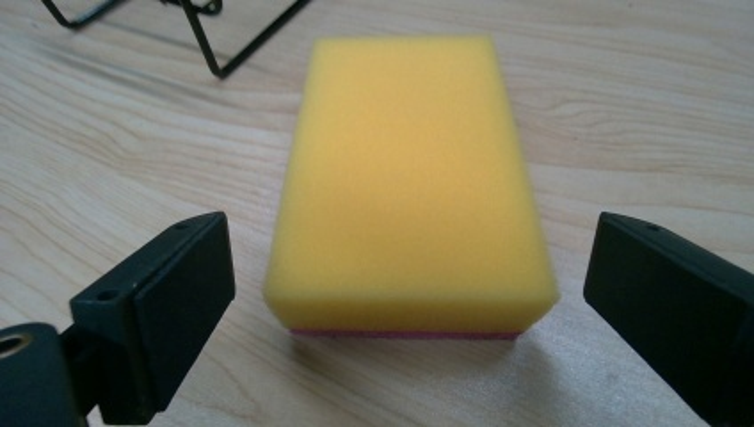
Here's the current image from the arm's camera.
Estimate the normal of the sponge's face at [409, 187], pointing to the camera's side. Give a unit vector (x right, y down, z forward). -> (-0.02, -0.55, -0.84)
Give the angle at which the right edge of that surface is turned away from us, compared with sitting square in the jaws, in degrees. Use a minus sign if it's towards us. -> -2
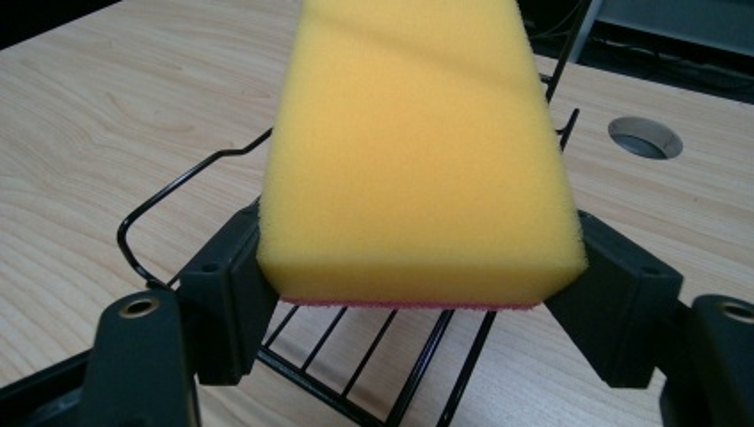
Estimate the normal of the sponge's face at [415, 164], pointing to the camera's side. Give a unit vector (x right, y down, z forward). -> (0.01, -0.45, -0.89)
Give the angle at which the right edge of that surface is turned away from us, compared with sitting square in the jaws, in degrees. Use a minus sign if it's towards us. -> 0
